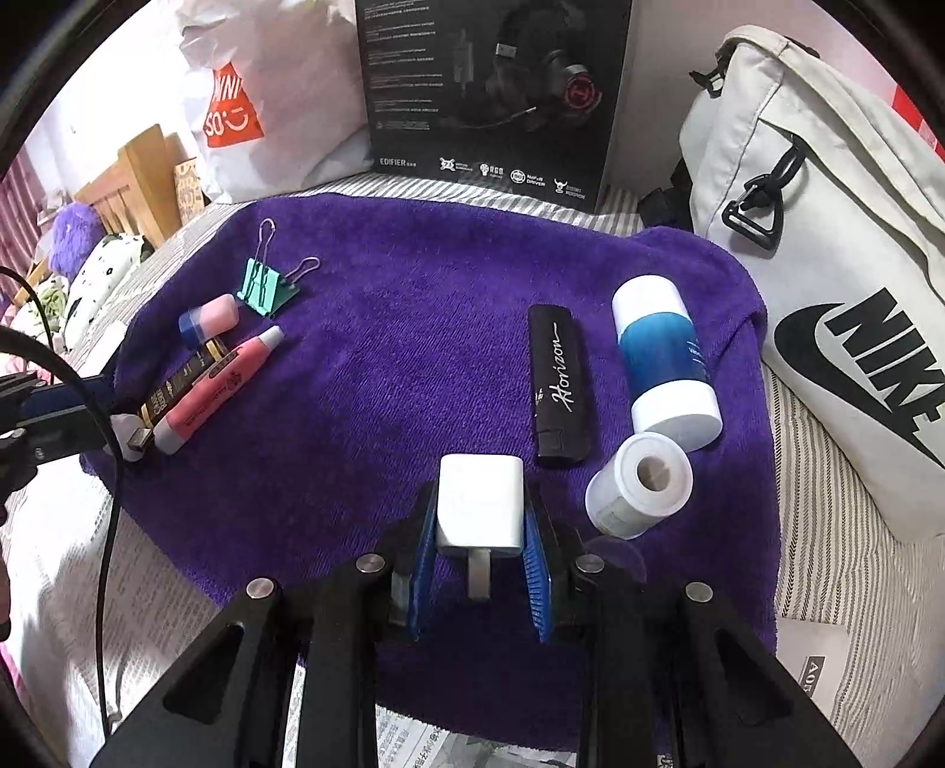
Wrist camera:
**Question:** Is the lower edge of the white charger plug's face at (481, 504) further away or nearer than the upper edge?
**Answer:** Nearer.

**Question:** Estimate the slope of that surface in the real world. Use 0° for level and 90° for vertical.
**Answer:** 1 degree.

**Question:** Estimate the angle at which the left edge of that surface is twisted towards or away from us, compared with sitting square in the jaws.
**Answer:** 0 degrees.

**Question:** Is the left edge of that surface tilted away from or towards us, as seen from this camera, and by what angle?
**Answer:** 0 degrees.

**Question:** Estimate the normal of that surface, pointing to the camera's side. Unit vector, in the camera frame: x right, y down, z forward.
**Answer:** (-0.02, -0.55, -0.83)

